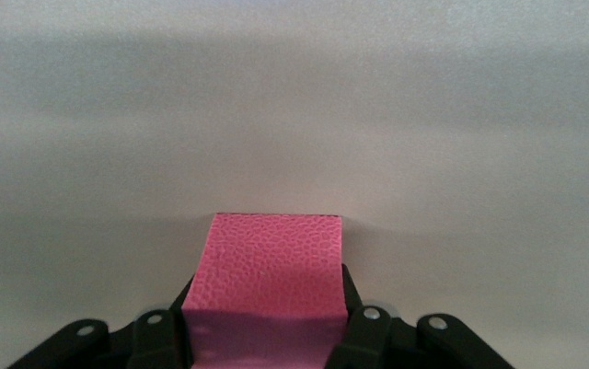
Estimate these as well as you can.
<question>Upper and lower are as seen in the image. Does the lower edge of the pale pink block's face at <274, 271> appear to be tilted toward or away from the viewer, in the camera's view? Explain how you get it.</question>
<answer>Normal (right, down, forward): [-0.01, -0.85, -0.52]
Result: toward</answer>
